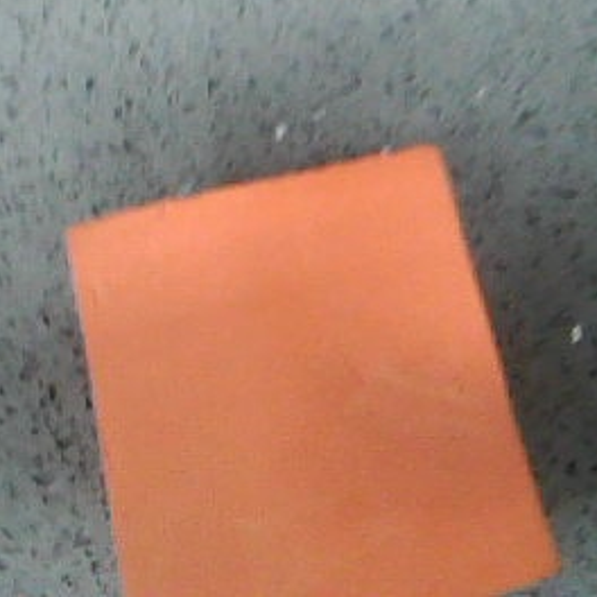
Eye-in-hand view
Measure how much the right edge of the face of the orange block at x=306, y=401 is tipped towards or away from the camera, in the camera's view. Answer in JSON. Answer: {"direction": "away", "degrees": 2}
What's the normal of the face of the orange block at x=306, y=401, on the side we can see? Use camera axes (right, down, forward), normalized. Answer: (0.03, -0.20, -0.98)
